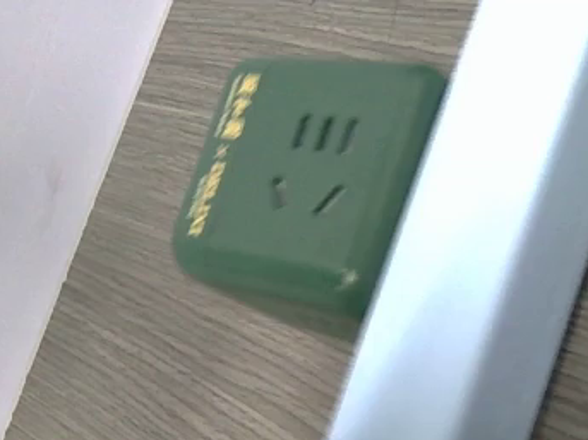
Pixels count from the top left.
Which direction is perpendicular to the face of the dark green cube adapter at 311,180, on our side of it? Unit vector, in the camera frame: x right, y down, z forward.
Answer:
(-0.62, -0.39, -0.68)
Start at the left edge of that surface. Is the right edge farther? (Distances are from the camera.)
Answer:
No.
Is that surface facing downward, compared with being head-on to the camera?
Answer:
No.
